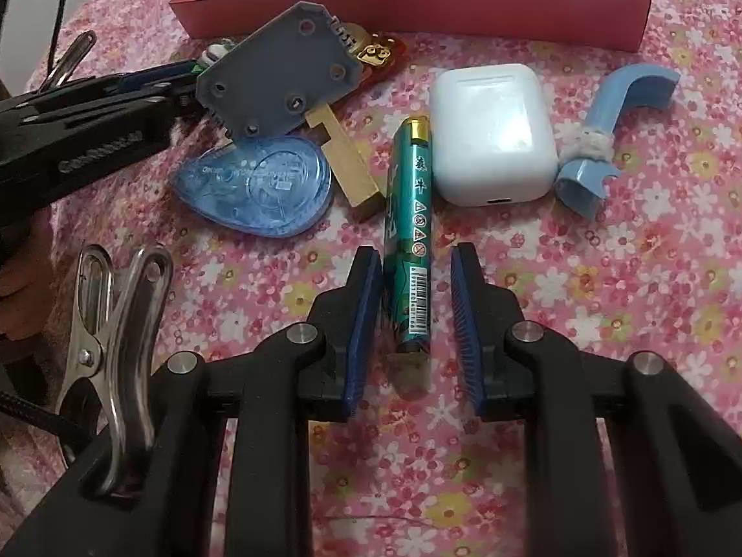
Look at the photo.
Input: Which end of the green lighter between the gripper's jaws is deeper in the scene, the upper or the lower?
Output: Upper.
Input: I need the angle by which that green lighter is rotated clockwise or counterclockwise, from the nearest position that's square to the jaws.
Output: 1° CW.
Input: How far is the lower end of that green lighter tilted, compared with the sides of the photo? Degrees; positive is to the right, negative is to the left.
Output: -2
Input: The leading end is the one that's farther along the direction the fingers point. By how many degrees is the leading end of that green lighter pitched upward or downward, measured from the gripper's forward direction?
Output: 46° up.
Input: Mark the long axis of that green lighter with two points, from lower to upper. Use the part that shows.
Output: (405, 353) and (412, 115)
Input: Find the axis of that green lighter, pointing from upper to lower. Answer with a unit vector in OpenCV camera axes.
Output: (-0.06, 0.98, -0.19)
